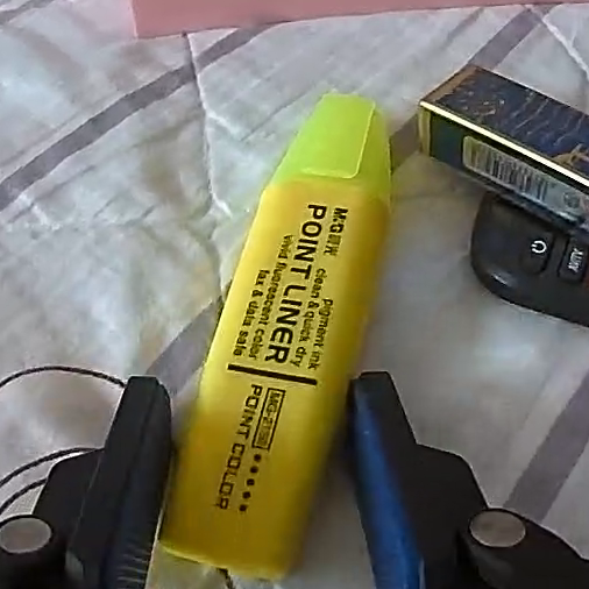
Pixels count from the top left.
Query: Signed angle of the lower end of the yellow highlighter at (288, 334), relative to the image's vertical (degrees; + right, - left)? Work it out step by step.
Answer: Ends: lower (214, 571); upper (356, 95)
Result: -17
